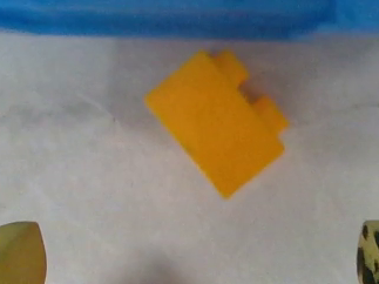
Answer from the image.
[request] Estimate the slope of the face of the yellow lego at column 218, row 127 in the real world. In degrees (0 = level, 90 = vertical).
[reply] 2°
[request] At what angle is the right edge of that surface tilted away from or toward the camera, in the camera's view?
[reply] Toward the camera by 4°
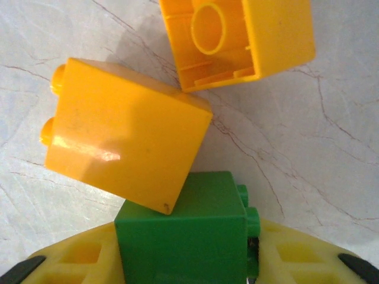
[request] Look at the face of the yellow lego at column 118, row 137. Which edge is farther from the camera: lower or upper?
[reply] The lower edge
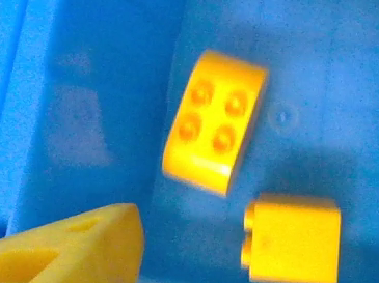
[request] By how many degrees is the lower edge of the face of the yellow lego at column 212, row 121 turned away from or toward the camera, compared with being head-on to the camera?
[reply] 0°
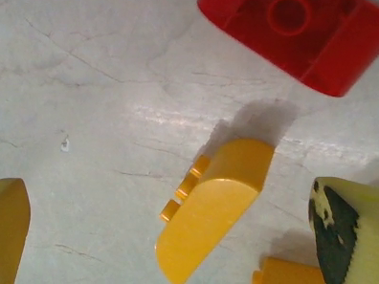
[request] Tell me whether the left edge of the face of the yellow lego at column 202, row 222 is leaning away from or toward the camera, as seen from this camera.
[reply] Away from the camera
